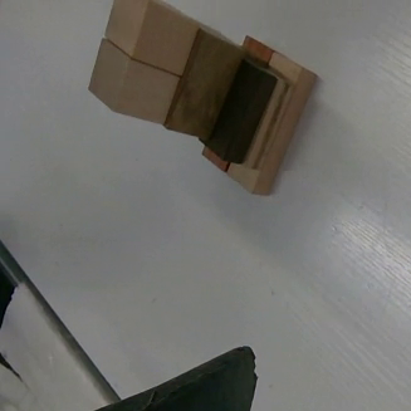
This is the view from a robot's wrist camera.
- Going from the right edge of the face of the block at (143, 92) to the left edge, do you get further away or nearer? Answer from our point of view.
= nearer
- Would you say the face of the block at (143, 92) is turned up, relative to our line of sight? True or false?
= false
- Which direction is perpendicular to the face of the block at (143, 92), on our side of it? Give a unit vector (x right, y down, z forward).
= (0.48, 0.50, -0.73)
